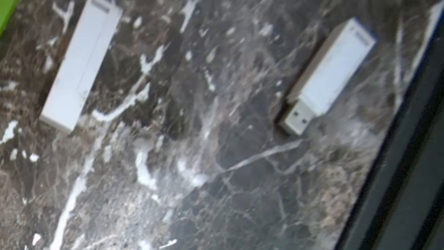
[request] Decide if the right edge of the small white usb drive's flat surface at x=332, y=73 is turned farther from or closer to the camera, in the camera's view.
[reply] Farther
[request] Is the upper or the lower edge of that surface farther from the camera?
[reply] The upper edge
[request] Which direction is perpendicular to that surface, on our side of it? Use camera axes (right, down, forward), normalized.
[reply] x=0.60, y=-0.22, z=-0.77
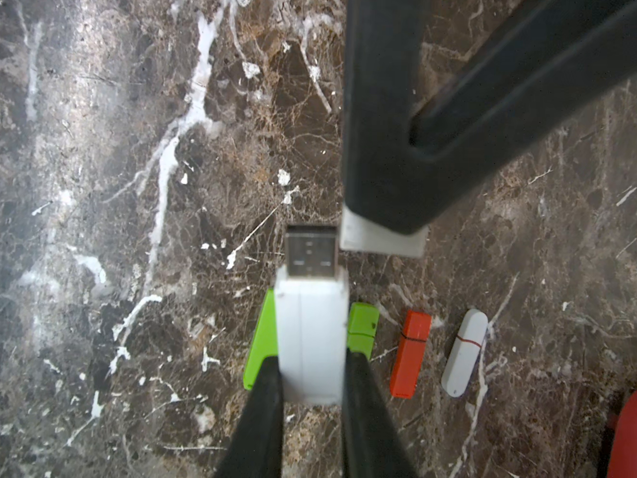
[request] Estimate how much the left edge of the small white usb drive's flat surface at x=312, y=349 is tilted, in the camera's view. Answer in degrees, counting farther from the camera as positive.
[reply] 0
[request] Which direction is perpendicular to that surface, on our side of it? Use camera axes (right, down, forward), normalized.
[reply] x=0.02, y=0.52, z=-0.85
